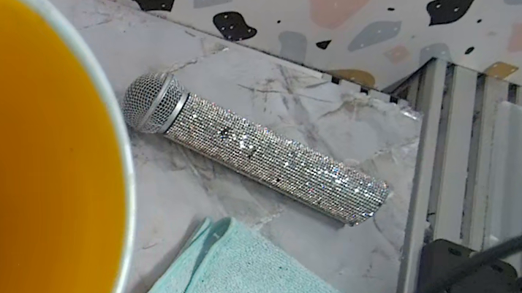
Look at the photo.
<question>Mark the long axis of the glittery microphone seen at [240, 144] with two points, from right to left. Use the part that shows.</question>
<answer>[377, 209] and [126, 90]</answer>
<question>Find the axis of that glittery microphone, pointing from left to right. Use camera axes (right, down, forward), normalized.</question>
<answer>(0.81, 0.50, 0.30)</answer>
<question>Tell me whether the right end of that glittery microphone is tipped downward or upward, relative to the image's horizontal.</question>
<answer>Down.</answer>
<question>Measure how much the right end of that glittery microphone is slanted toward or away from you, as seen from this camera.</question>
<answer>Away by 17°.</answer>
